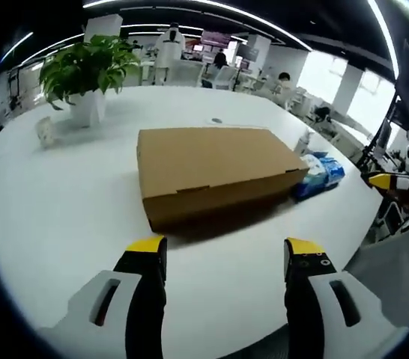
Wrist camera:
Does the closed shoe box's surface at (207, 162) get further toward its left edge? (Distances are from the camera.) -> no
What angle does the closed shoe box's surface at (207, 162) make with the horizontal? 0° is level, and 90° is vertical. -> 1 degree
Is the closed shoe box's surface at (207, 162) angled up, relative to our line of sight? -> yes
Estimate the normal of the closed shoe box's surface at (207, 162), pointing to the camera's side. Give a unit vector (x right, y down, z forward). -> [0.15, -0.70, -0.70]
